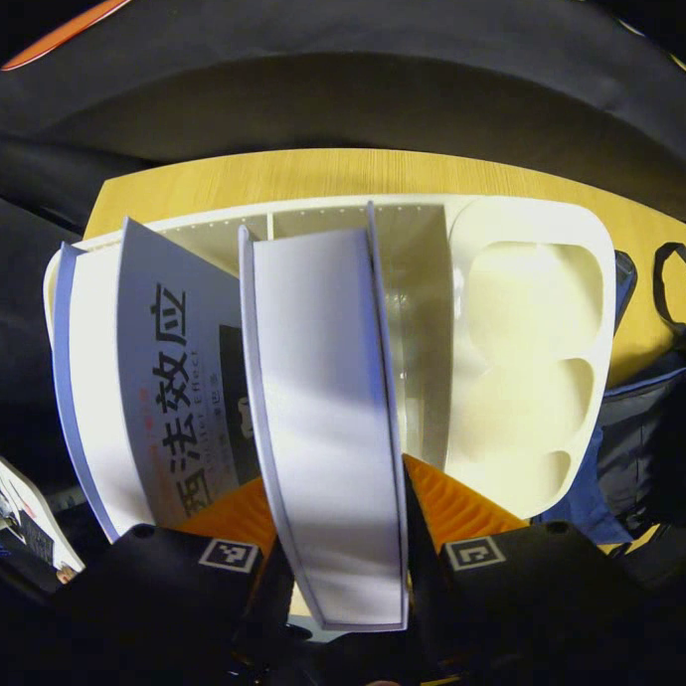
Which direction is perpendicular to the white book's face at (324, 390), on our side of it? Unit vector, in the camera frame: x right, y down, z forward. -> (-0.06, -0.06, -1.00)
